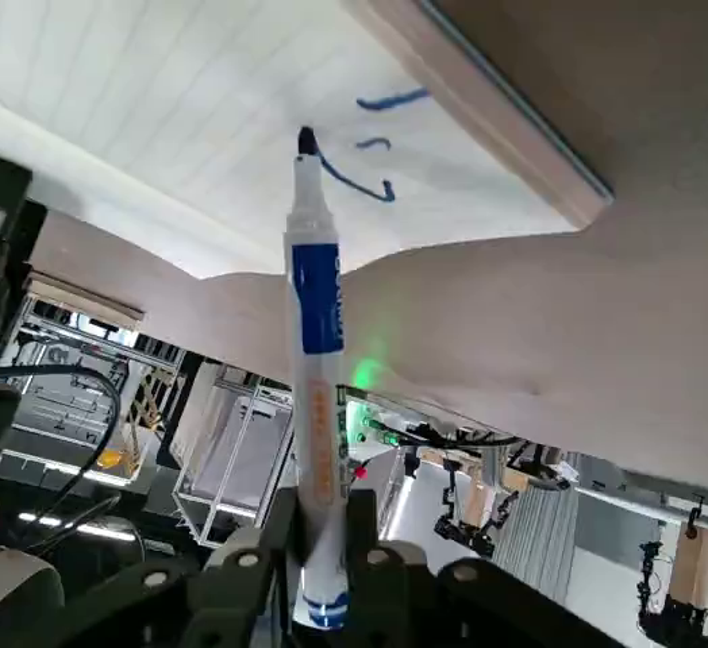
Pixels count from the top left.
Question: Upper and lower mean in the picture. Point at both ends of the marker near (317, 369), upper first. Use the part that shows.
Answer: (306, 127) and (331, 628)

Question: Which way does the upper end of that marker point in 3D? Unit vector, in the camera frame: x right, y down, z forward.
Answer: x=-0.04, y=-0.99, z=-0.16

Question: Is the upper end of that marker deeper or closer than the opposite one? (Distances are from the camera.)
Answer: closer

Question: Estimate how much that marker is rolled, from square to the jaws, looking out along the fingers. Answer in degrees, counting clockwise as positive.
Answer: -2

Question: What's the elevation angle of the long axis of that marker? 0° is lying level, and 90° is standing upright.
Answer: 60 degrees

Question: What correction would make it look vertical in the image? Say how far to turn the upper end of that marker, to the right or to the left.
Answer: turn it 3 degrees to the right

